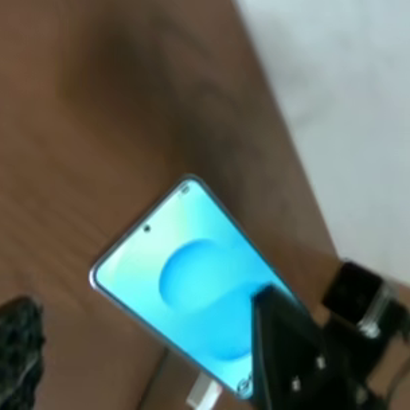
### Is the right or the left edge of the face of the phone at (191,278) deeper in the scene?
The right edge.

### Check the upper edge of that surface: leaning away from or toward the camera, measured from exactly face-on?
Toward the camera.

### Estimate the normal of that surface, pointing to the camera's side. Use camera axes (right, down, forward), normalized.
[0.46, 0.32, -0.82]

